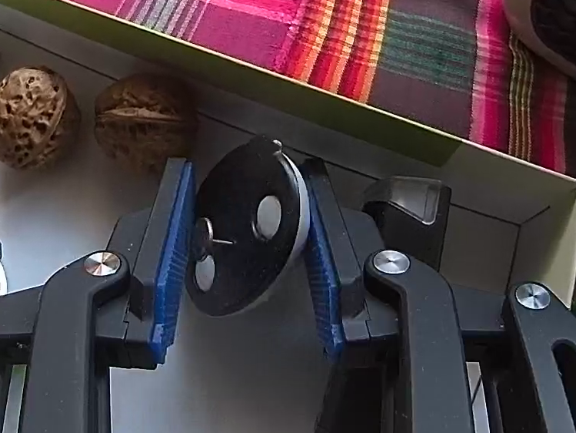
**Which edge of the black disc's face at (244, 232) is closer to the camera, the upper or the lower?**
Lower.

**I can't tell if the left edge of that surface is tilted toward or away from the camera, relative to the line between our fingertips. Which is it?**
Away.

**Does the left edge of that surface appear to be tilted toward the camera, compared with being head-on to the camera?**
No.

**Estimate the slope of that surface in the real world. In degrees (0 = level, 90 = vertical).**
48°.

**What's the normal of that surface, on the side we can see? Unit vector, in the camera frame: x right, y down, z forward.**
x=-0.70, y=-0.18, z=-0.69

